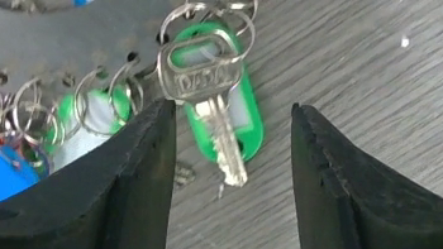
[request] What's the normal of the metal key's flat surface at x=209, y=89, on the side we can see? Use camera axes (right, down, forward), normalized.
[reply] (-0.11, 0.24, -0.97)
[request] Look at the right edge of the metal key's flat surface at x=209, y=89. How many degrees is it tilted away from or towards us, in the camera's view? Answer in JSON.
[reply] {"direction": "towards", "degrees": 7}
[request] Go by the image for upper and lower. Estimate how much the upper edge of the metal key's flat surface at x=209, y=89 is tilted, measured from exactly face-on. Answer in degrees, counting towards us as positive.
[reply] 10
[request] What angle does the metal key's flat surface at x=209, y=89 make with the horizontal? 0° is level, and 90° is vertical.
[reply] 2°
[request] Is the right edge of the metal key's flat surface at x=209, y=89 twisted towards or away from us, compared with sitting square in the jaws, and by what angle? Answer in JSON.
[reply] {"direction": "towards", "degrees": 4}
